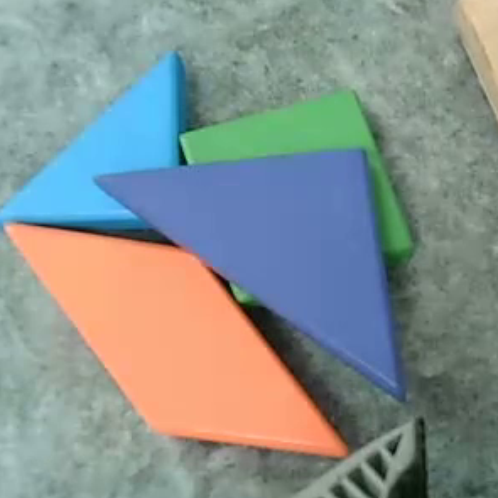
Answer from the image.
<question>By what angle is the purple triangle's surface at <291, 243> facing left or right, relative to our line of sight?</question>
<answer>10 degrees left.</answer>
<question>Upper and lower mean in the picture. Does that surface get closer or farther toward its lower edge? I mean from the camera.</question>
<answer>Closer.</answer>
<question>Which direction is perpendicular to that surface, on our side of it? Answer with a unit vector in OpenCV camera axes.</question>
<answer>(-0.20, -0.35, -0.91)</answer>
